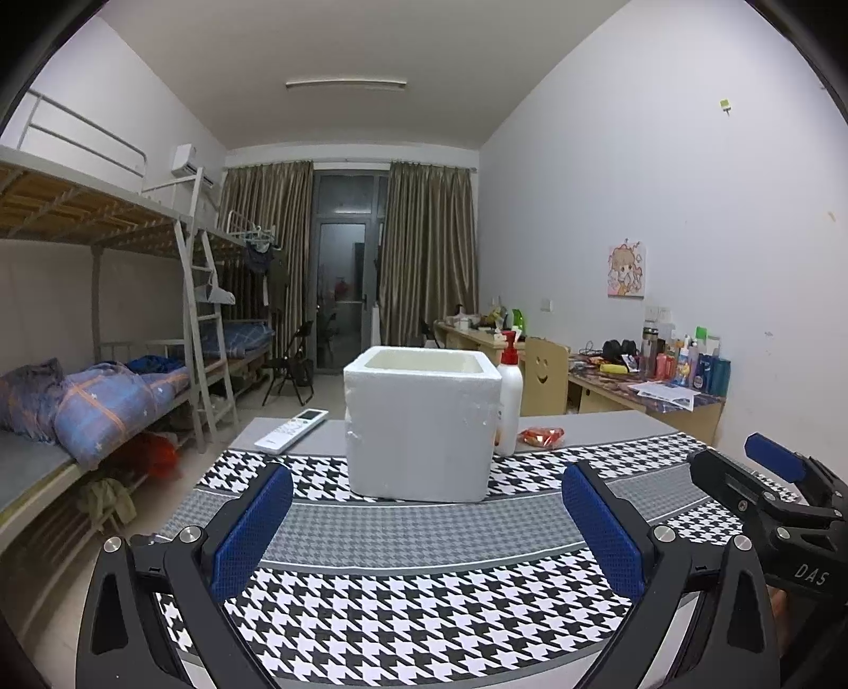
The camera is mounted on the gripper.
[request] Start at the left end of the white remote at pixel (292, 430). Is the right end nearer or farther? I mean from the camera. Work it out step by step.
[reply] Ends: right (326, 408); left (259, 452)
Axis, left to right (right, down, forward): x=0.21, y=-0.12, z=0.97
Result: farther
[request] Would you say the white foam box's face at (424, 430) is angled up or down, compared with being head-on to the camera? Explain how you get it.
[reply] Normal (right, down, forward): x=-0.05, y=0.14, z=-0.99
Result: down
